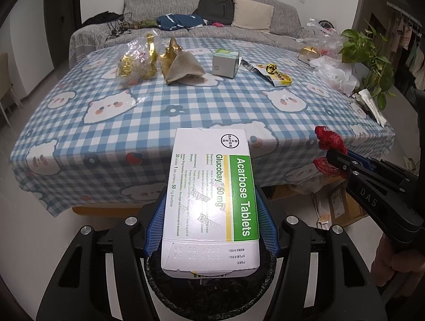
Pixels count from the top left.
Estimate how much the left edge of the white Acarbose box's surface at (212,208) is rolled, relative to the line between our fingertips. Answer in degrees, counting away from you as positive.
-2
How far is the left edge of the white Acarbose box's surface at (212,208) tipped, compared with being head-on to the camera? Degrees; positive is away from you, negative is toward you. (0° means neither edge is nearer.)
-4
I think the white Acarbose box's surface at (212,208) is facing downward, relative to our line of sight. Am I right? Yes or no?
No
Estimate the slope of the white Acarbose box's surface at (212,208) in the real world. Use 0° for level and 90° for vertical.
4 deg
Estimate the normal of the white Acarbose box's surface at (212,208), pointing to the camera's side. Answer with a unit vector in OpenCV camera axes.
(0.06, -0.53, -0.84)
